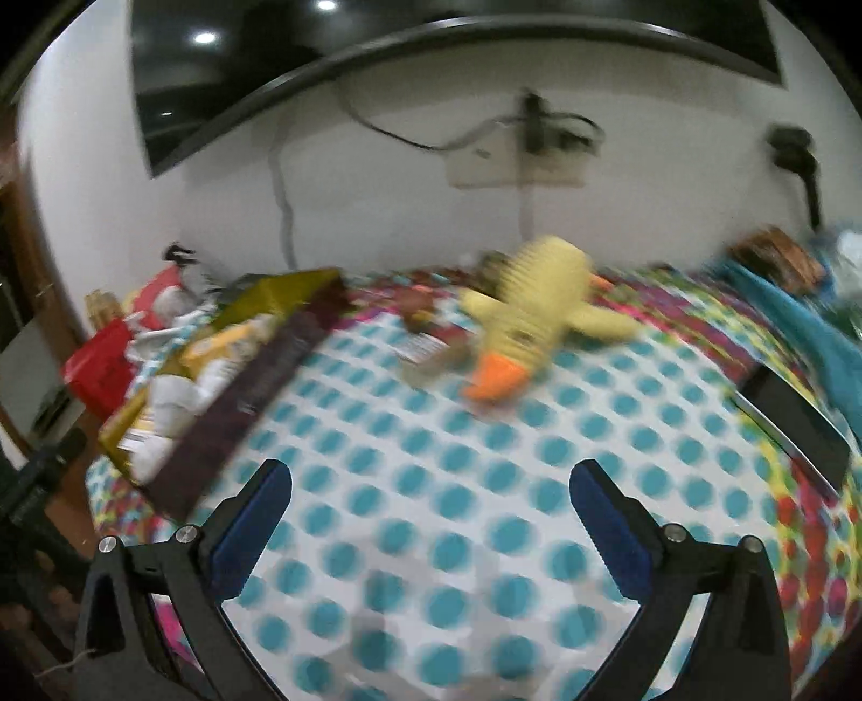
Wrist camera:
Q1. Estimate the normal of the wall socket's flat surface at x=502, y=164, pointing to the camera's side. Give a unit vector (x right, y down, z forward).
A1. [-0.27, 0.62, -0.73]

